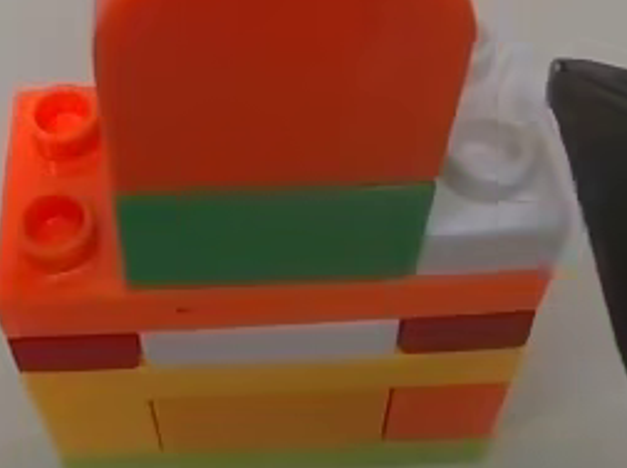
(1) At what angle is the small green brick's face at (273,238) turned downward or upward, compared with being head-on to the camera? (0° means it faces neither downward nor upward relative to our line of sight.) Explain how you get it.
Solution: Normal (right, down, forward): [0.09, 0.87, -0.49]
Result: 61 degrees downward.
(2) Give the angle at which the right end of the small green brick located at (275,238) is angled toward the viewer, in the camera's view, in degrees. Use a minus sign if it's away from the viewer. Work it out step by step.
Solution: Ends: right (436,230); left (118,245)
Axis, left to right (right, down, forward): [1.00, -0.06, 0.08]
Result: -2
